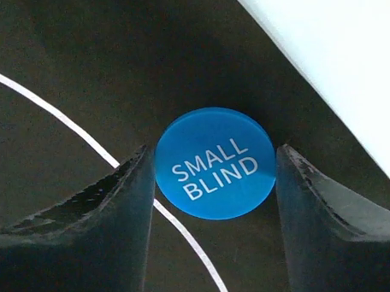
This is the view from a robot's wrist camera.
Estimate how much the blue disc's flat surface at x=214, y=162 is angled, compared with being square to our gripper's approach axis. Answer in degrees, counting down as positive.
-43
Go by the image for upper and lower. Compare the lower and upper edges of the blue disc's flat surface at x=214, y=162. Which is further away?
Lower
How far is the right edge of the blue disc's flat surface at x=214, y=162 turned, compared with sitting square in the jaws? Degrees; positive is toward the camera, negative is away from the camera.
2
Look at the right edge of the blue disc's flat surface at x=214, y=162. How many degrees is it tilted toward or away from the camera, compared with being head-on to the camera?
3° toward
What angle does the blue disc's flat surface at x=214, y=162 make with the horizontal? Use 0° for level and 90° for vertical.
16°
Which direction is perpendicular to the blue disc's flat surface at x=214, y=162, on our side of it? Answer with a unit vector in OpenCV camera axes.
[-0.11, 0.23, -0.97]
